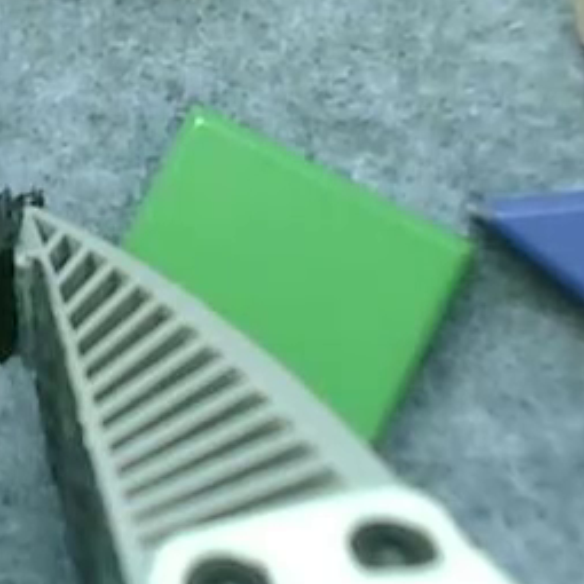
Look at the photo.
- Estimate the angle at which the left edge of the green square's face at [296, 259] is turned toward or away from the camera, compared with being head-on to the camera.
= toward the camera by 1 degree
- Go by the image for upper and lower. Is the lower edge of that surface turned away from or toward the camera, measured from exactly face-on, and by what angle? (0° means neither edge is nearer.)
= away from the camera by 7 degrees
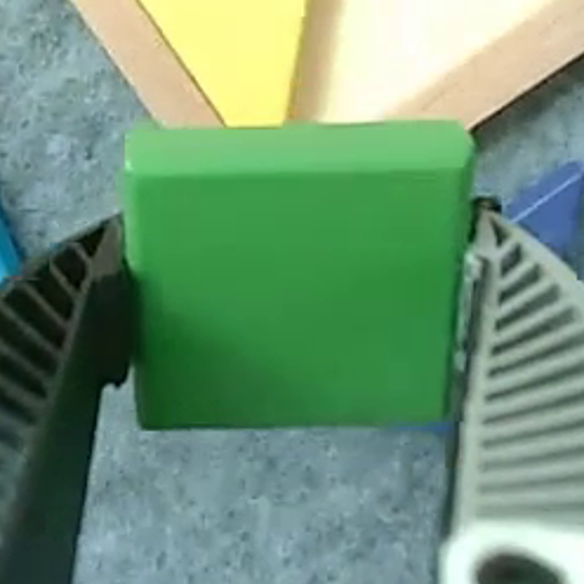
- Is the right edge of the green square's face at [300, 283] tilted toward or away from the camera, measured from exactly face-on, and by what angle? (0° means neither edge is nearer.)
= away from the camera by 1 degree
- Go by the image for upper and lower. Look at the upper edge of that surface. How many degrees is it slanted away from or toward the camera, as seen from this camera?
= toward the camera by 25 degrees
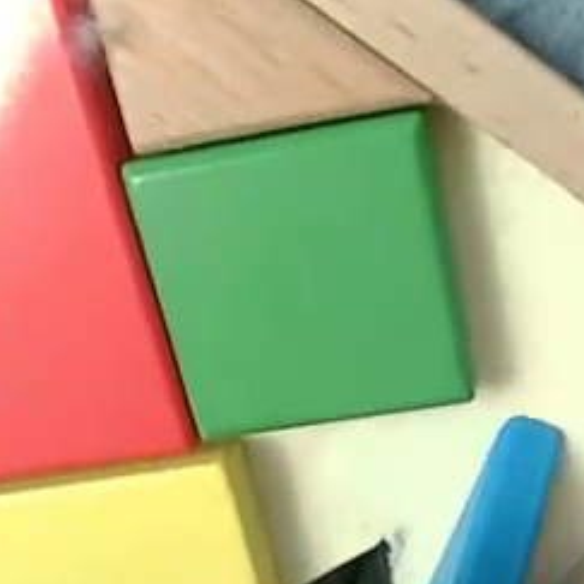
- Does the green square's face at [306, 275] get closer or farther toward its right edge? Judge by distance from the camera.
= closer
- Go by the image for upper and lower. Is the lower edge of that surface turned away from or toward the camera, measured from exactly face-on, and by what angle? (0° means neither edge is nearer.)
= away from the camera by 17 degrees
